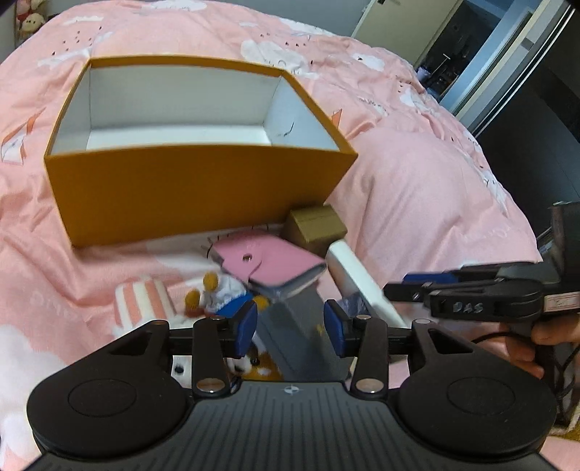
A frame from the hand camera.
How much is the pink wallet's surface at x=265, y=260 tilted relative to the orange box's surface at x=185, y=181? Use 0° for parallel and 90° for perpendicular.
62 degrees.
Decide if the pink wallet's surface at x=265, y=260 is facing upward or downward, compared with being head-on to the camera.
Upward.
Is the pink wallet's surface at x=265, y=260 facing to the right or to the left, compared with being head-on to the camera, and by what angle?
0 degrees.
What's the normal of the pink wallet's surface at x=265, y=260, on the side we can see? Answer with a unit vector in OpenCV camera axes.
(0.04, -0.87, -0.49)
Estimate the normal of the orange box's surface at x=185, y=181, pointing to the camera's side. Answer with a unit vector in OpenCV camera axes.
(0.38, 0.81, -0.45)
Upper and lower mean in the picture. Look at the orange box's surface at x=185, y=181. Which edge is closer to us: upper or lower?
The upper edge.
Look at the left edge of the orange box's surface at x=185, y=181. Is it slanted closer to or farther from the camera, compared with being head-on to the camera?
Closer to the camera.
